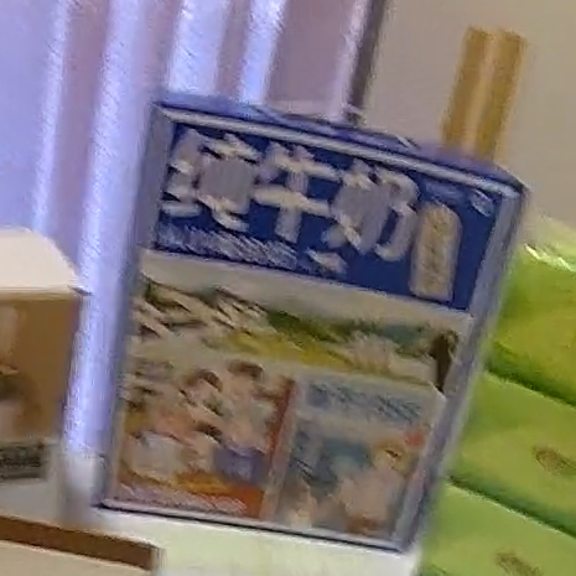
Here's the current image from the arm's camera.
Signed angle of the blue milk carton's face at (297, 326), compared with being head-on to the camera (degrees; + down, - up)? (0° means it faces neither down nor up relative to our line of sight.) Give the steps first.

Normal (right, down, forward): (0.11, 0.29, -0.95)
Result: 20

